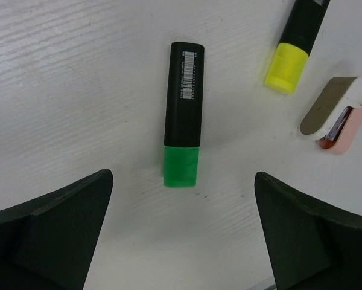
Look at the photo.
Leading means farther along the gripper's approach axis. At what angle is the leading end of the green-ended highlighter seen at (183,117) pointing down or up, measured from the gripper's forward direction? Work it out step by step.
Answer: Ends: upper (185,42); lower (181,187)
Axis, lower to upper (right, down, forward): [0.03, -0.98, -0.18]
Fingers: [0.03, -0.76, 0.65]
Result: Up by 51°
